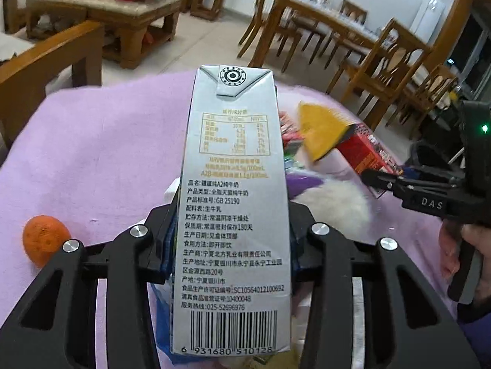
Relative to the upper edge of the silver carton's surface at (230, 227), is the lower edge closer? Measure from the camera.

Yes.

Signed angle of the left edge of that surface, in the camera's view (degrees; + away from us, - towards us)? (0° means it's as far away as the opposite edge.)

-3

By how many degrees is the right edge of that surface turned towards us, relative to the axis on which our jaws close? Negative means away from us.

-2

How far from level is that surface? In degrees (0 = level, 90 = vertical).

18 degrees.

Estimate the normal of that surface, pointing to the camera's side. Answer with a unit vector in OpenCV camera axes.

[0.11, -0.37, -0.92]

